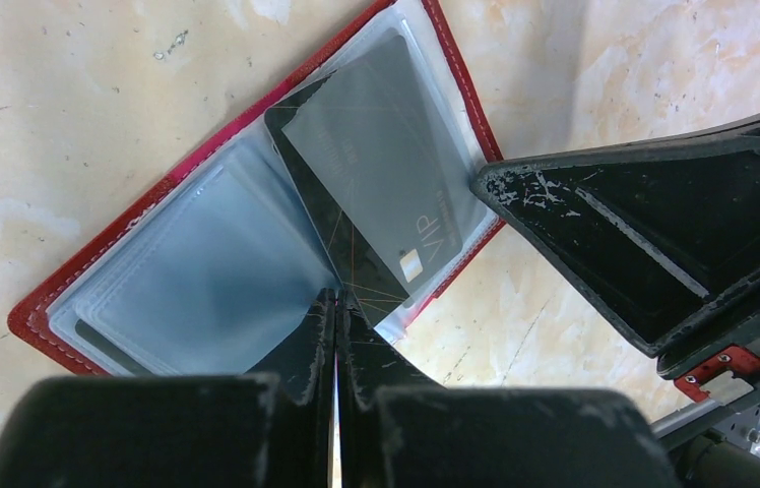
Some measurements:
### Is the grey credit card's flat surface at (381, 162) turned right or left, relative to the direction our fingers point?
right

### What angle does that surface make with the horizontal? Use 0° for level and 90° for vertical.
3 degrees

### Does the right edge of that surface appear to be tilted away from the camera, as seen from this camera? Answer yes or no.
yes

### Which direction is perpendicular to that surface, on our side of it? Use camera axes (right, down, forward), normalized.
(0.56, 0.21, -0.80)

